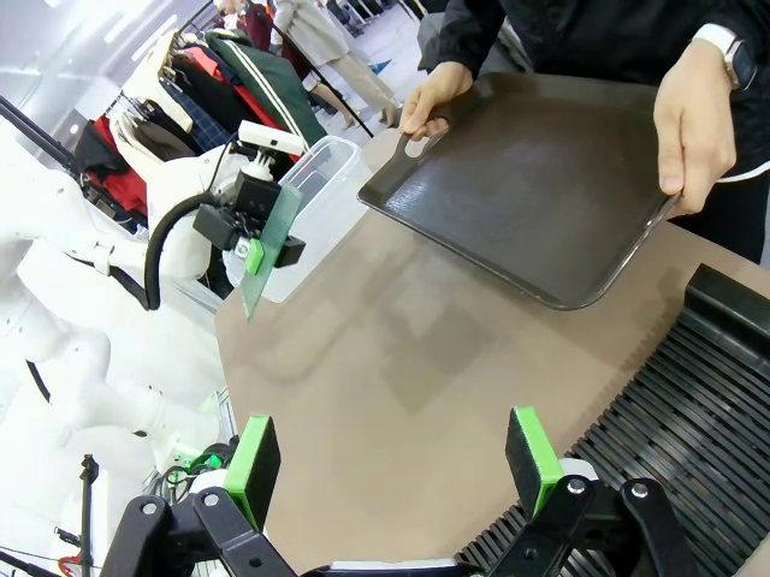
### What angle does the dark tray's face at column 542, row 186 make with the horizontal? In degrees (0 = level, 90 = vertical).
2 deg

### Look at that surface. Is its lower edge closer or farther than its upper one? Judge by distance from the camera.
closer

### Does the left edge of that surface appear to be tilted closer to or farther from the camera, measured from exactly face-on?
farther from the camera

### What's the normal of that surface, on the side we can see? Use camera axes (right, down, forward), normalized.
[-0.62, -0.53, -0.58]

